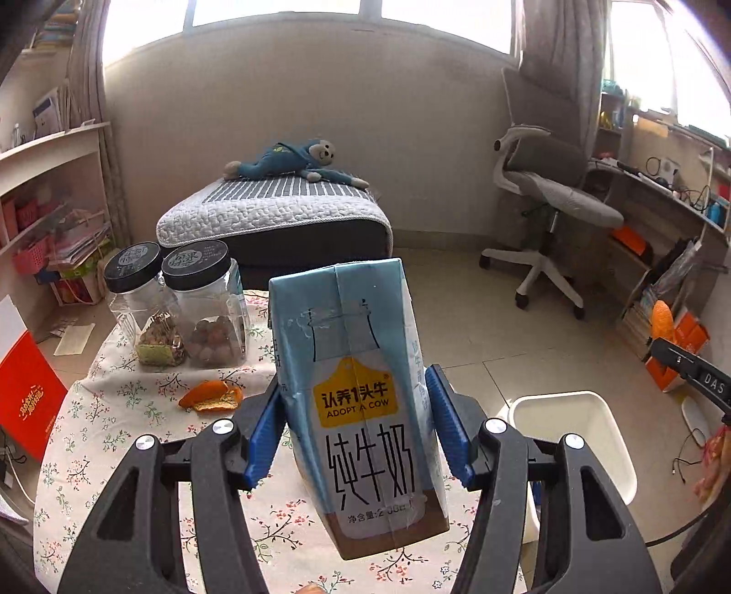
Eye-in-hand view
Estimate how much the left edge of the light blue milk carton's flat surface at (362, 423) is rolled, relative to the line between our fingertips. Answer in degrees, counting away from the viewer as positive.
-4

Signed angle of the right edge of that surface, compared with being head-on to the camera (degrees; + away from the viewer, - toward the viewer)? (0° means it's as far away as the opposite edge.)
5

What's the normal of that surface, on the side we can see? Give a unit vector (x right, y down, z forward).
x=0.10, y=-0.24, z=-0.97

